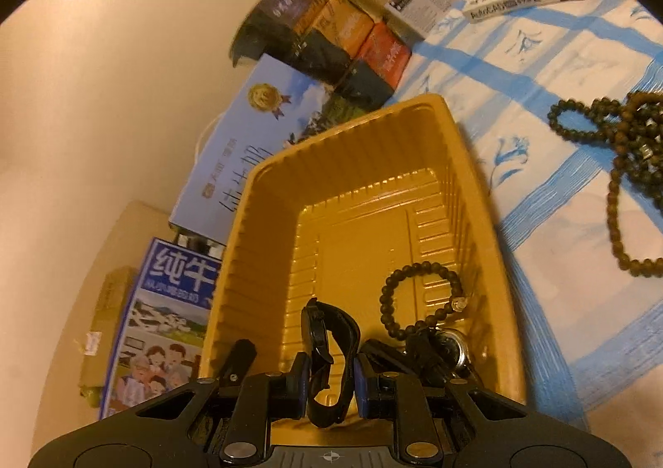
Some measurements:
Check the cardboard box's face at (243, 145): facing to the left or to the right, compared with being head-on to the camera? Right
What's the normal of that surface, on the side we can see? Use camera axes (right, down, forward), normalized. [0.45, -0.06, -0.89]
